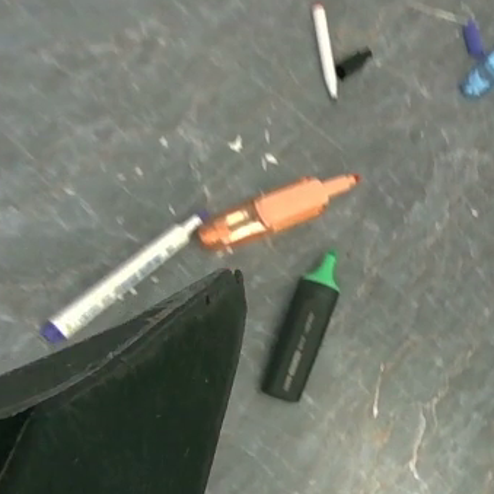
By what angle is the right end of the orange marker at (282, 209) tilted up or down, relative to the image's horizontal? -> up by 22 degrees
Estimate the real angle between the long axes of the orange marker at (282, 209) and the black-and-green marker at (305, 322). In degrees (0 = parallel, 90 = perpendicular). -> 42 degrees
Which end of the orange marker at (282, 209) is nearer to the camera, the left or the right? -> the left end
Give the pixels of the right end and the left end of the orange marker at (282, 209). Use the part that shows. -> (359, 177) and (201, 242)
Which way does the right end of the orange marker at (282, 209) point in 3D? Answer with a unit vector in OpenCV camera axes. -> x=0.88, y=-0.39, z=0.27
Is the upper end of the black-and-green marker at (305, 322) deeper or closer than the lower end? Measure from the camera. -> deeper
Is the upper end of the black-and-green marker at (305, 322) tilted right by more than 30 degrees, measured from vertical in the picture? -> no
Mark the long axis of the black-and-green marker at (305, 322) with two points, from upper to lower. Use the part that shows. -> (331, 250) and (278, 397)
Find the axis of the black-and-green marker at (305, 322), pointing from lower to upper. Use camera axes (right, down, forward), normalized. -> x=0.36, y=-0.88, z=0.30
